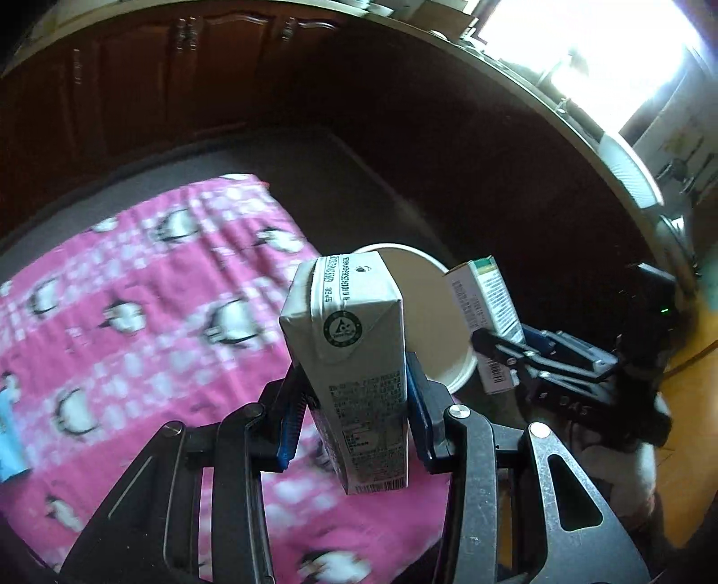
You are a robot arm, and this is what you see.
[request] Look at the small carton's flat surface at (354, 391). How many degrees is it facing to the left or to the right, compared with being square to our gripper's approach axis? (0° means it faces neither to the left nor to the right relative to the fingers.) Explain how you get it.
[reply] Normal (right, down, forward): [0.10, 0.38, -0.92]
Fingers: [-0.02, -0.26, 0.97]
Result: 4° right
